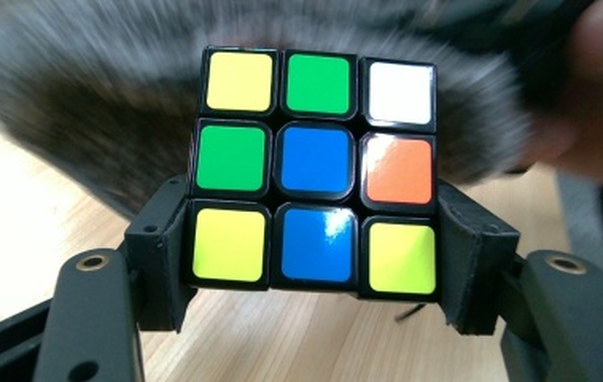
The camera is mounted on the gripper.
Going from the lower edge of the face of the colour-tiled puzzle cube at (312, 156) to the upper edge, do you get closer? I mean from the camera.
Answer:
No
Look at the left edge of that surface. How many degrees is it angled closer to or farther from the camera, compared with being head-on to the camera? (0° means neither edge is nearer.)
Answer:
6 degrees closer
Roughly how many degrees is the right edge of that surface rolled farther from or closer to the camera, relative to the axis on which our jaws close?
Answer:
1 degree closer
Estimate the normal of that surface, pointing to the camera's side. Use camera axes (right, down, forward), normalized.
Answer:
[0.08, -0.14, -0.99]
